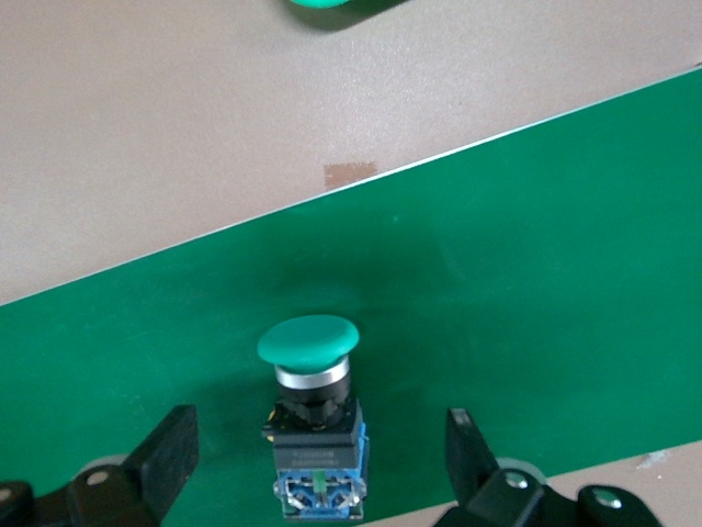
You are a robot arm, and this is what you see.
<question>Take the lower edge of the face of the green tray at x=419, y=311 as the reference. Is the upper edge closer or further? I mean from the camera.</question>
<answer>Closer</answer>
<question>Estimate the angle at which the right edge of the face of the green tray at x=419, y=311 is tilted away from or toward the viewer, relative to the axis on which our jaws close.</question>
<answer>4 deg toward the viewer</answer>
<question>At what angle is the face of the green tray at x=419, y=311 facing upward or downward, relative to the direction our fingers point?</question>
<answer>4 deg downward</answer>
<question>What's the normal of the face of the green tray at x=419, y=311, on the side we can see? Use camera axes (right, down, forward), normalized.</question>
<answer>(-0.06, 0.19, -0.98)</answer>
